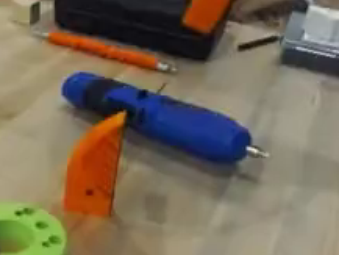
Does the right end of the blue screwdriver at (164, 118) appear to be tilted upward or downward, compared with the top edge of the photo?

Downward.

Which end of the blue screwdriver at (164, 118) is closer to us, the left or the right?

The right end.

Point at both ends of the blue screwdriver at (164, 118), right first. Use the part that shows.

(266, 160) and (65, 78)

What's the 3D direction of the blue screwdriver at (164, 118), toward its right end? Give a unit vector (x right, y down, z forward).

[0.86, 0.37, -0.36]

